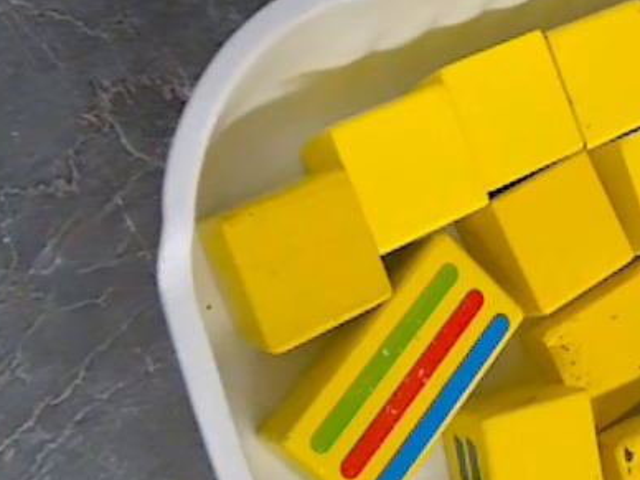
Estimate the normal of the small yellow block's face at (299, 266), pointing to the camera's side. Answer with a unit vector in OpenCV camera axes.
[0.27, -0.05, -0.96]
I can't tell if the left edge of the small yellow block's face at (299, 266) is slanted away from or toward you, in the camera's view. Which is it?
Toward
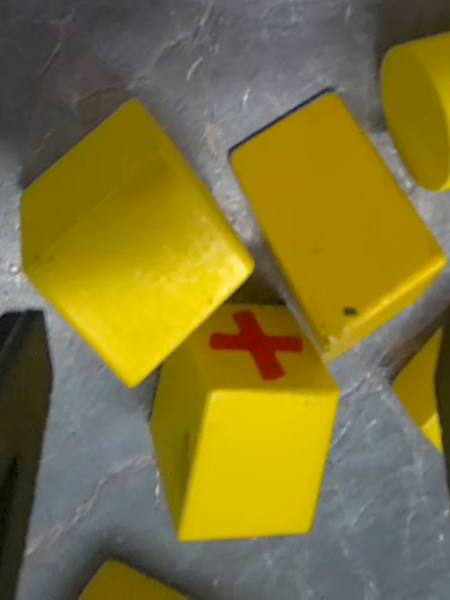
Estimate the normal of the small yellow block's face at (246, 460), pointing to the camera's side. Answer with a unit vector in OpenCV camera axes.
[0.25, 0.51, -0.82]
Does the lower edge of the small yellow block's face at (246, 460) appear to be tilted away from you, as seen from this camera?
Yep
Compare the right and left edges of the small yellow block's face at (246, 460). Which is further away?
Right
